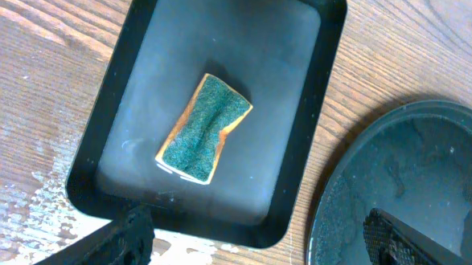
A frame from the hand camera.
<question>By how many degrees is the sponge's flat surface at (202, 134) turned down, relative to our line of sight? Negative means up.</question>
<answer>0</answer>
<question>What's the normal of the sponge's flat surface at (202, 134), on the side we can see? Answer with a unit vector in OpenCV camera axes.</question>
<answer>[0.16, 0.00, -0.99]</answer>
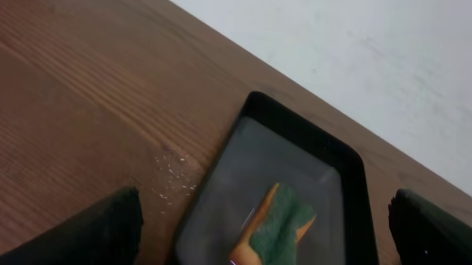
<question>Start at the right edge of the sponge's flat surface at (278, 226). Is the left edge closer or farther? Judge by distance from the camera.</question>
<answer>Closer</answer>
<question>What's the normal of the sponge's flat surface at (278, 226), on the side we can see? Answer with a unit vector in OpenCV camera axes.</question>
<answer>[0.40, -0.67, -0.63]</answer>
